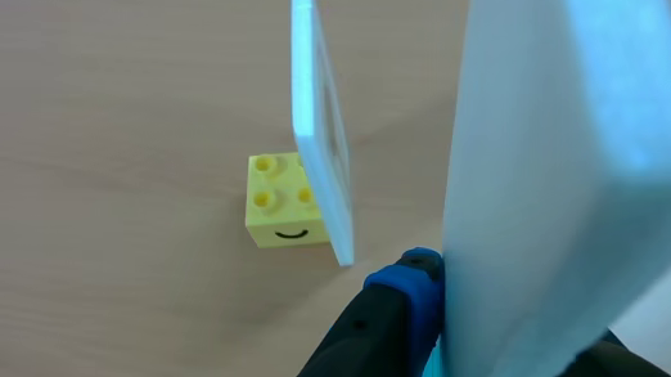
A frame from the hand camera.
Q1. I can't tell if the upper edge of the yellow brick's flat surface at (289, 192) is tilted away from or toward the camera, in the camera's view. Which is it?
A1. away

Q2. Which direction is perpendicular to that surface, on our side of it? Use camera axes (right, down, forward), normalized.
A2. [-0.05, -0.46, -0.89]

